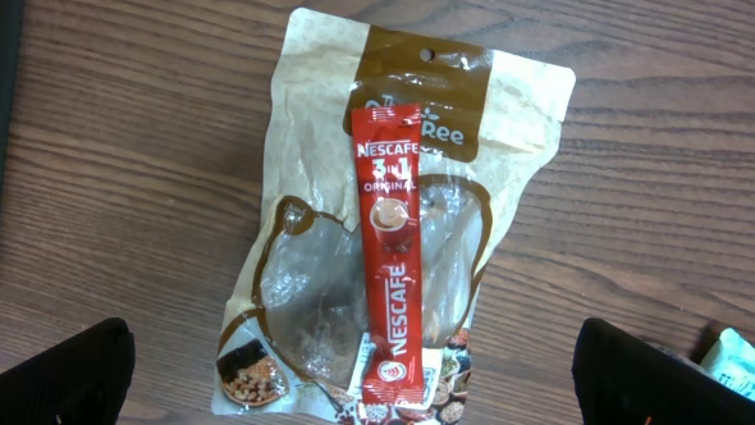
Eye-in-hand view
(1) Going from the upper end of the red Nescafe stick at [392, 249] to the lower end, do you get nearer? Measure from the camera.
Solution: No
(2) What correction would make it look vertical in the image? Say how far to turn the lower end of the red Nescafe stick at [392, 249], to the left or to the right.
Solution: Turn it left by 3°
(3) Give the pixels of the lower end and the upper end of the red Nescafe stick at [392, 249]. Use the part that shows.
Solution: [400, 404] and [385, 106]
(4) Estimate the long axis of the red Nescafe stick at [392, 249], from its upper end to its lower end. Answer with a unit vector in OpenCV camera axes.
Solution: [0.05, 0.99, 0.16]
